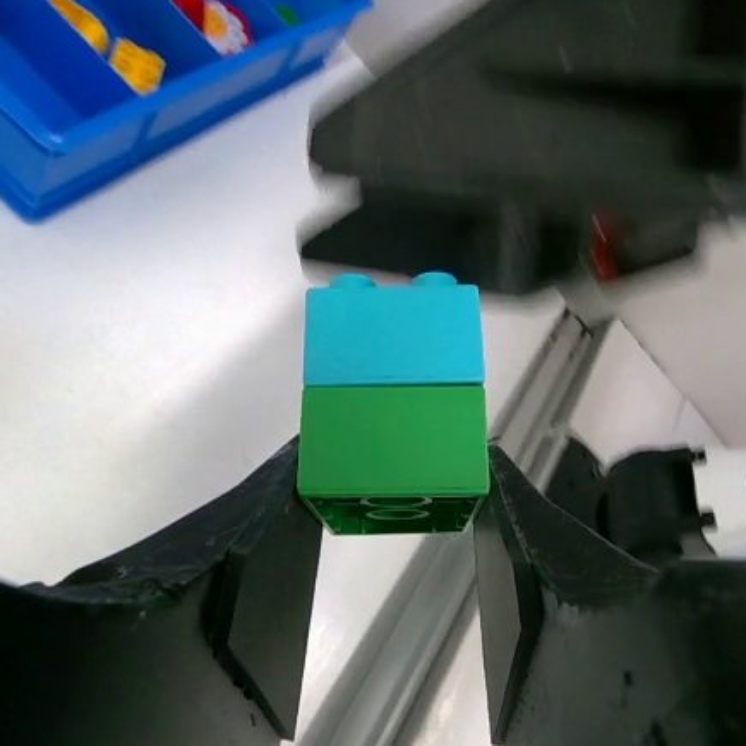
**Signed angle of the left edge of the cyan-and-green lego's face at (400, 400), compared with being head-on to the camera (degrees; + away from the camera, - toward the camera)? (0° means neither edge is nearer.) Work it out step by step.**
Normal (right, down, forward): x=-0.05, y=-0.33, z=-0.94
Result: 1

